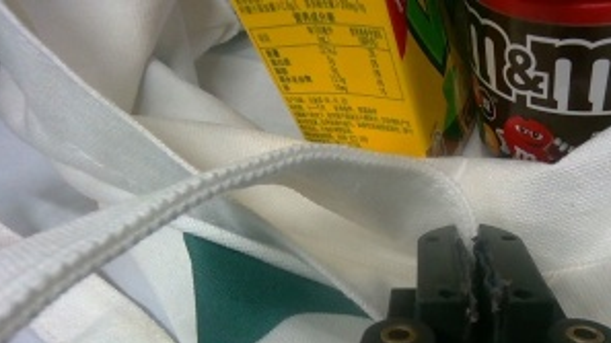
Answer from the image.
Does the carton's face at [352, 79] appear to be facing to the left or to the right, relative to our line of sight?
left
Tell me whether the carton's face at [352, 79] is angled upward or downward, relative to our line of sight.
down
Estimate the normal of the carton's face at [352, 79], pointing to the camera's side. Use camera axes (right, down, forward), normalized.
[-0.43, 0.72, -0.54]
